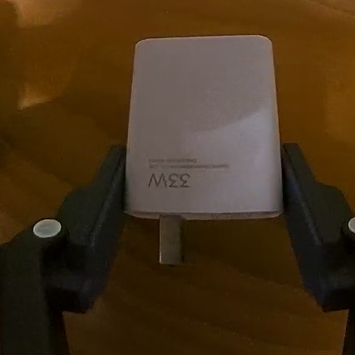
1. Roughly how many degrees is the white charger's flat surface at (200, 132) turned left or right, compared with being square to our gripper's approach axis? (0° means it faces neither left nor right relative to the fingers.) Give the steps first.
Normal (right, down, forward): x=-0.15, y=-0.15, z=-0.98
Fingers: x=0.07, y=-0.55, z=0.84
Result: 6 deg left
